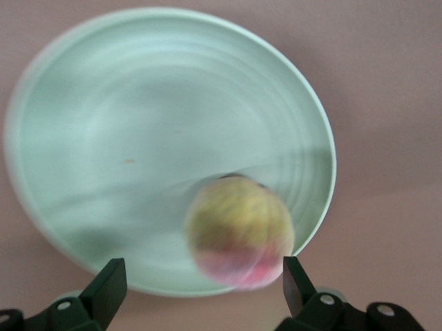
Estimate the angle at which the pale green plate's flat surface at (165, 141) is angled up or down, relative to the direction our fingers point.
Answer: Down by 20 deg.
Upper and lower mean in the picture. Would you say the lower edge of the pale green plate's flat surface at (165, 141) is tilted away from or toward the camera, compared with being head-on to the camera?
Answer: Away.
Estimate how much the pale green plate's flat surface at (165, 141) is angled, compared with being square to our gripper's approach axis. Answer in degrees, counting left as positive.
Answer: 1
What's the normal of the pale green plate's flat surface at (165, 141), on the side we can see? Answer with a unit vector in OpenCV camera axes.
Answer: [-0.02, 0.44, -0.90]
